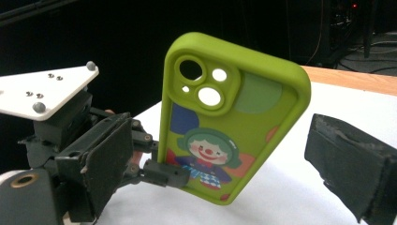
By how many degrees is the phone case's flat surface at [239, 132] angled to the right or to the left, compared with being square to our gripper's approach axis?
Left by 20°.
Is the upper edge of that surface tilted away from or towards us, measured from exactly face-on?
Towards.
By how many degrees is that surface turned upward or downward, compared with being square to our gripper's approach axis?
Down by 26°.
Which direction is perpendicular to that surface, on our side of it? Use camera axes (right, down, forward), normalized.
(-0.30, 0.66, -0.68)
